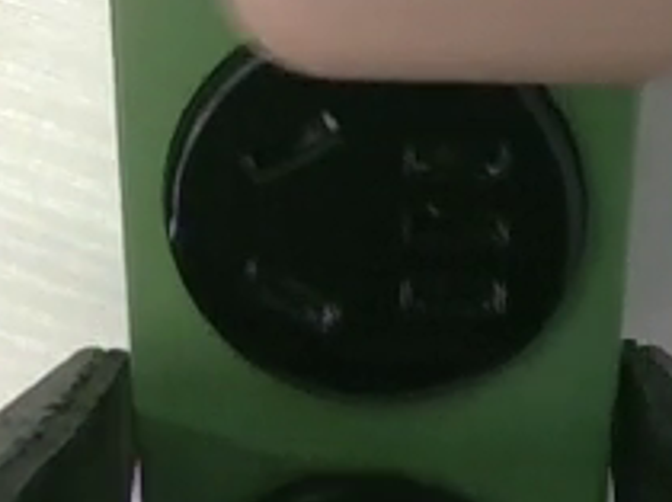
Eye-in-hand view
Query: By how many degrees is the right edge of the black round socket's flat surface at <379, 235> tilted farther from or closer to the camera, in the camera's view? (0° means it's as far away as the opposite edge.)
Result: 4° closer to the camera.
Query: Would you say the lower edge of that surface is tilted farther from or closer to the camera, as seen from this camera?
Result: Farther from the camera.
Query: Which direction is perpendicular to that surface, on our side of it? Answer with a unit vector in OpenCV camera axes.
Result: (-0.09, 0.39, -0.92)
